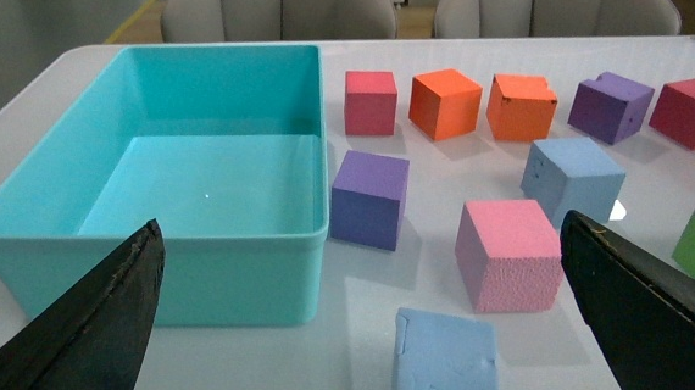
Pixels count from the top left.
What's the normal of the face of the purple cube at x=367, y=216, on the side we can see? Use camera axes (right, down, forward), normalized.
x=-0.22, y=0.63, z=-0.75
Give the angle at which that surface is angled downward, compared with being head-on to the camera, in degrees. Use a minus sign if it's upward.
42
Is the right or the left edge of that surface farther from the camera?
Left
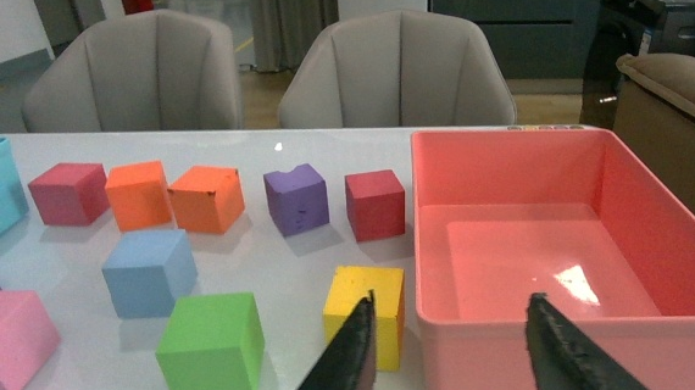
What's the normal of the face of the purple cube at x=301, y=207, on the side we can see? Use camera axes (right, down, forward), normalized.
x=0.42, y=0.47, z=-0.78
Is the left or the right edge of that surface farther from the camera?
Right
